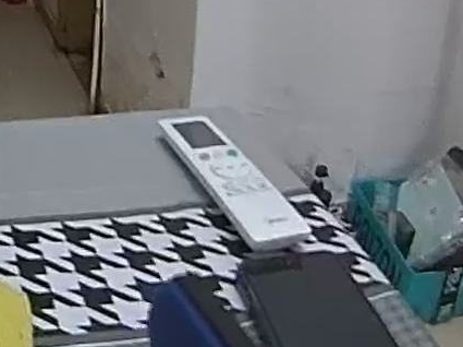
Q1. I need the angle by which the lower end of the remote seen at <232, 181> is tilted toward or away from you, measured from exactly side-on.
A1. toward by 48 degrees

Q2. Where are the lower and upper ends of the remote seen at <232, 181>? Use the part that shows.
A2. <295, 251> and <167, 112>

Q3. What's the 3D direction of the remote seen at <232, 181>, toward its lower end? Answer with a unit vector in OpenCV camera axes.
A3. [0.48, 0.48, -0.73]

